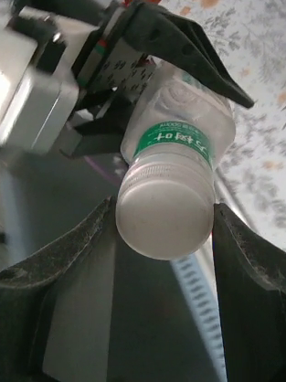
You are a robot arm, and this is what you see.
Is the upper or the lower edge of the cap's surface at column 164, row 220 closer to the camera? Upper.
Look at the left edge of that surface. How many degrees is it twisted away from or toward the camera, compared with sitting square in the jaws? Away by 1 deg.
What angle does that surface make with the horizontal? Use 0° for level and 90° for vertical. 53 deg.
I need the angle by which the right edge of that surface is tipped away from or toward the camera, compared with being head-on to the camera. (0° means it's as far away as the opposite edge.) Toward by 2 deg.
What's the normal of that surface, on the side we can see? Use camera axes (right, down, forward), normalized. [-0.08, 0.46, -0.88]
